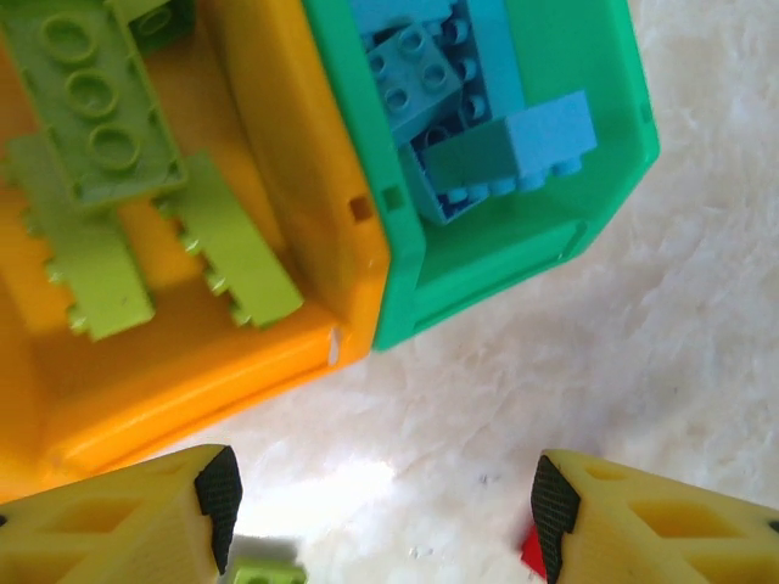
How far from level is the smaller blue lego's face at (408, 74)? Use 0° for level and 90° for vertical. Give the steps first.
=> Normal (right, down, forward): (0.02, -0.06, -1.00)
Up: (0.42, 0.06, -0.91)
Result: 24°
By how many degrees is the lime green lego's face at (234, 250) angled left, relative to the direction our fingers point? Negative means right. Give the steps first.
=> Normal (right, down, forward): (0.39, 0.06, -0.92)
Fingers: (-0.01, -0.43, 0.90)
Result: -24
